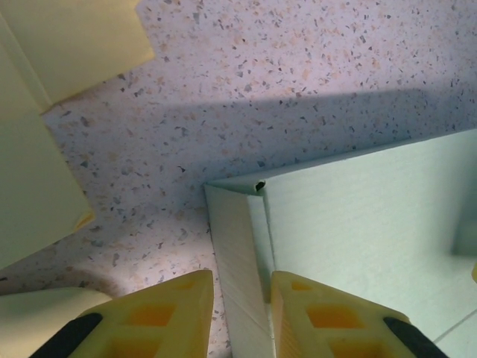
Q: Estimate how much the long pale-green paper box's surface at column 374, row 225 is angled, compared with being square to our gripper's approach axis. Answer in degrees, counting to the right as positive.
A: 31
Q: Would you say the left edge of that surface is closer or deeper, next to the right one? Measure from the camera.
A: closer
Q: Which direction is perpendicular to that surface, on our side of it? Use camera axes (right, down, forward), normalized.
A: x=0.47, y=0.06, z=-0.88
